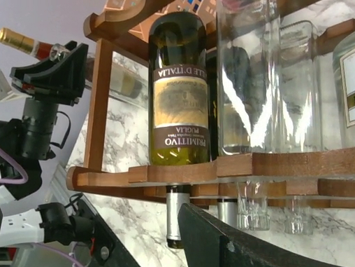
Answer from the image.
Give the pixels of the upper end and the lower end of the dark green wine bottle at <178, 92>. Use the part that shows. <176, 11> and <180, 165>
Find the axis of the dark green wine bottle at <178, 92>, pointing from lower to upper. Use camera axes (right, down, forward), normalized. (-0.03, -0.97, 0.25)
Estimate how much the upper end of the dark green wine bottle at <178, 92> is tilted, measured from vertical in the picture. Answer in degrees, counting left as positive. 1
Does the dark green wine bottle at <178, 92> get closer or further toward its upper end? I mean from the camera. further
